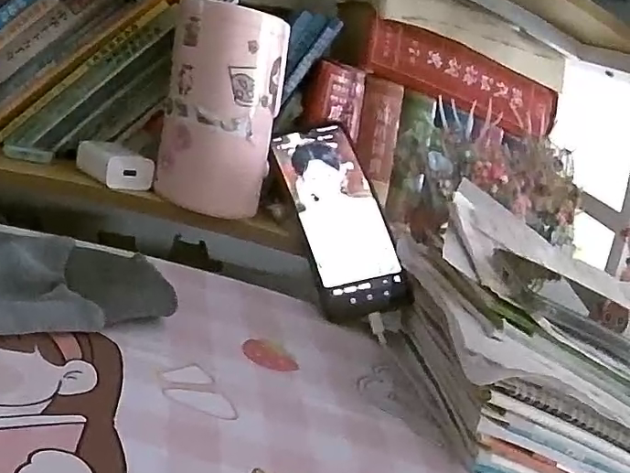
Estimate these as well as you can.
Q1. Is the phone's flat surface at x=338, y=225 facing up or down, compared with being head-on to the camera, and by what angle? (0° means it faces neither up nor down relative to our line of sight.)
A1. 26 degrees up.

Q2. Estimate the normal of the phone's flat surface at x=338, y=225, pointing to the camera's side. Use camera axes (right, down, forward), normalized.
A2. [0.09, -0.42, -0.90]

